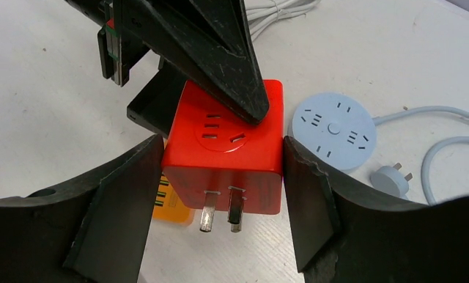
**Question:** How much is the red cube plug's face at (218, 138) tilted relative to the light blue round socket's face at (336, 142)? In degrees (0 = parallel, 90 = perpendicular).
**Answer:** 10 degrees.

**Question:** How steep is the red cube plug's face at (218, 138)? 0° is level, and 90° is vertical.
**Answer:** 10 degrees.

